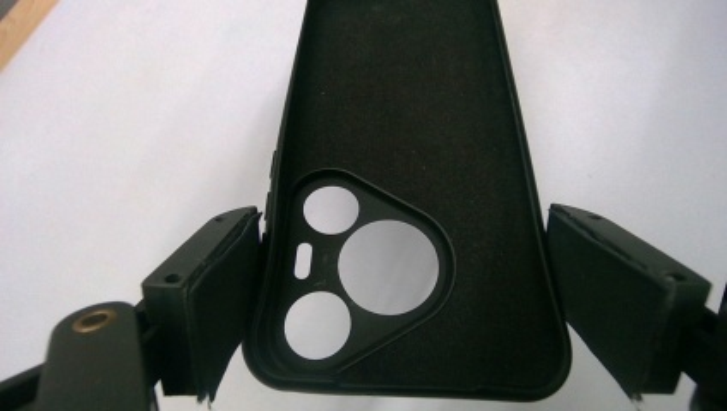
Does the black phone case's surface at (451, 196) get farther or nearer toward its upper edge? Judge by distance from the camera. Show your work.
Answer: Normal (right, down, forward): [-0.11, -0.47, -0.88]
Result: Farther.
